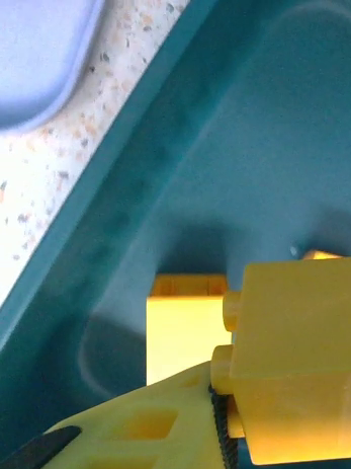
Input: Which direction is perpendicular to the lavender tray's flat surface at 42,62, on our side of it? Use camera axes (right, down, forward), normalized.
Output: x=-0.05, y=0.20, z=-0.98
